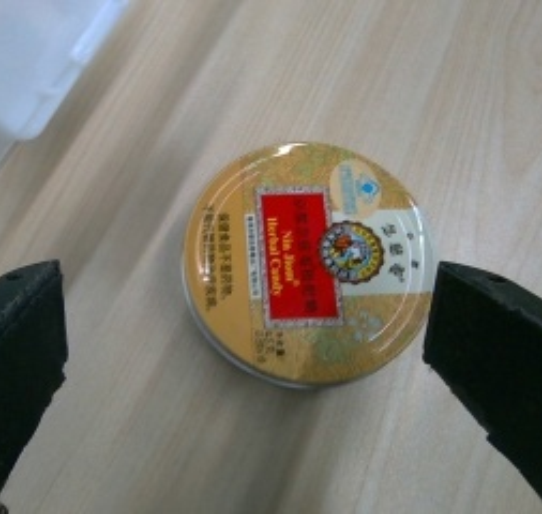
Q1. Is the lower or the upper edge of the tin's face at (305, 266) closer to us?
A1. the lower edge

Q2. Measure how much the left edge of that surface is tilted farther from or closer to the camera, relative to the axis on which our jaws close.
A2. 0°

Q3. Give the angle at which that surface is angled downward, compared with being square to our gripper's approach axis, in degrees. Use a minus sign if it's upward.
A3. -35

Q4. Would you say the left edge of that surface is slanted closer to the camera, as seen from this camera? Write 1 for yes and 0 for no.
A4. 1

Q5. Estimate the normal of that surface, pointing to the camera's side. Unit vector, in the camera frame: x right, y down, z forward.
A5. x=0.13, y=-0.31, z=-0.94

